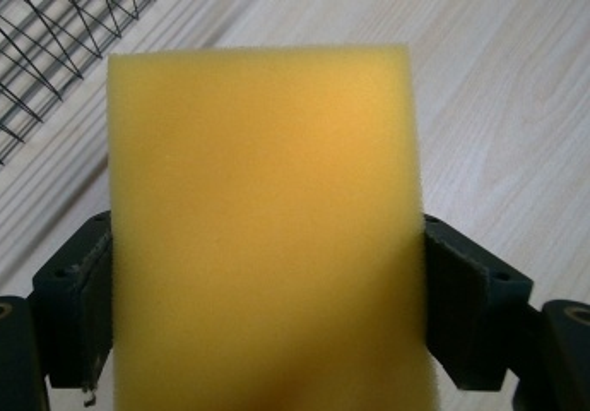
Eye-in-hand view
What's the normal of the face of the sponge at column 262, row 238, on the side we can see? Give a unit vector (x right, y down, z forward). x=0.19, y=-0.02, z=-0.98
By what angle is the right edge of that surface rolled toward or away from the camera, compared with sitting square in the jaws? away from the camera by 1 deg
